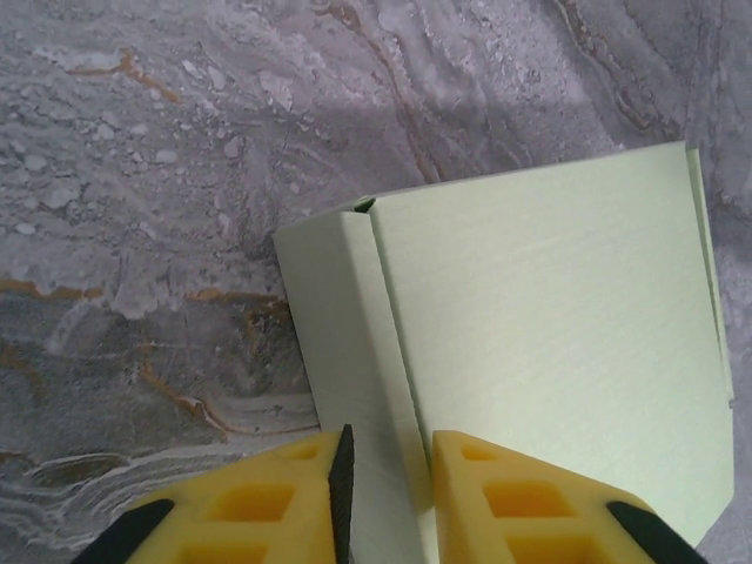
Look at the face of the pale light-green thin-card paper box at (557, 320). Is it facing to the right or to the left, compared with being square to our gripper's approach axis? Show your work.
Normal (right, down, forward): [0.54, -0.04, -0.84]
Fingers: [0.02, -0.43, 0.90]
Result: right
